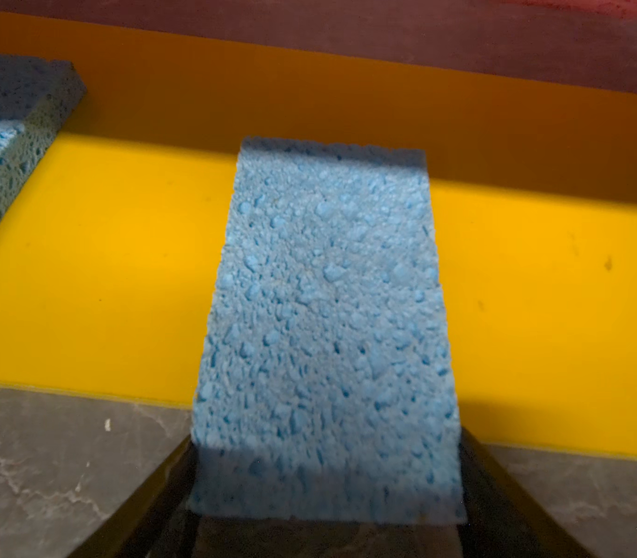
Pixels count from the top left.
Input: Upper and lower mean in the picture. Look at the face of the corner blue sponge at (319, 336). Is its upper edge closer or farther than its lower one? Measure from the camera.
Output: farther
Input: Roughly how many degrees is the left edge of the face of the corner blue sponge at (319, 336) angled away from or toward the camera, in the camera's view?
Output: toward the camera by 3 degrees
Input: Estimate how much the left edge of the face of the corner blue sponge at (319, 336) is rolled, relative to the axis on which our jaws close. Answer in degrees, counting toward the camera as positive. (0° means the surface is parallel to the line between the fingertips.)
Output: 3
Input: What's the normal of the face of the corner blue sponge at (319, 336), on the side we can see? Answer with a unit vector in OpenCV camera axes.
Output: [0.05, -0.49, -0.87]
